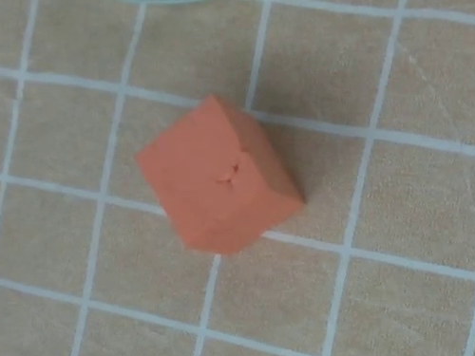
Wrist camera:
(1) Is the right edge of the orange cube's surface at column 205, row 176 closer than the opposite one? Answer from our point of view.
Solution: Yes
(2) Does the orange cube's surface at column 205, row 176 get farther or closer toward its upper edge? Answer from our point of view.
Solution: Farther
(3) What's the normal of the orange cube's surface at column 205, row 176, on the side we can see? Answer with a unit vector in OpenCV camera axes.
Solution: (-0.39, -0.13, -0.91)
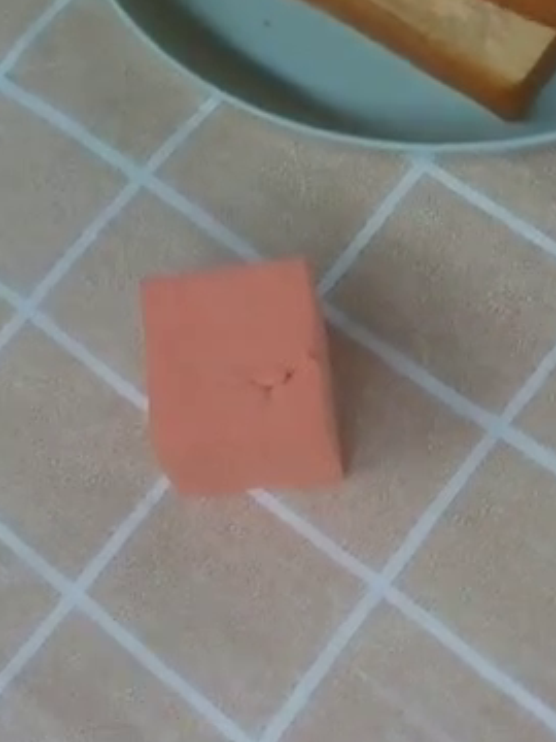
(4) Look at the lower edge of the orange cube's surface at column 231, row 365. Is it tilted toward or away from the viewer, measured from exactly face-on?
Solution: Toward
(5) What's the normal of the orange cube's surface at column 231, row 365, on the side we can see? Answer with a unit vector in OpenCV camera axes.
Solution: (-0.13, -0.29, -0.95)
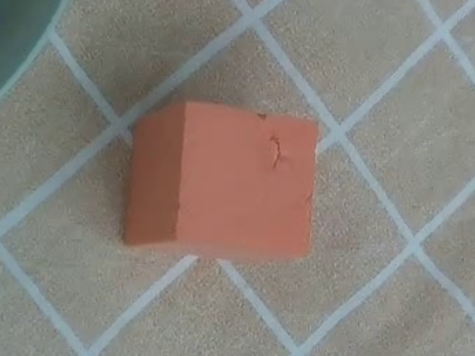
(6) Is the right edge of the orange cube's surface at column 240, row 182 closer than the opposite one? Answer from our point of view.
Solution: No
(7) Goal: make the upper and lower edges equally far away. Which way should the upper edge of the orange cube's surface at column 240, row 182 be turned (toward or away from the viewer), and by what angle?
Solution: Turn it 7 degrees toward the viewer
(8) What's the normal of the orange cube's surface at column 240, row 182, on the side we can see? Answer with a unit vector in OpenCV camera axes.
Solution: (0.47, -0.11, -0.88)
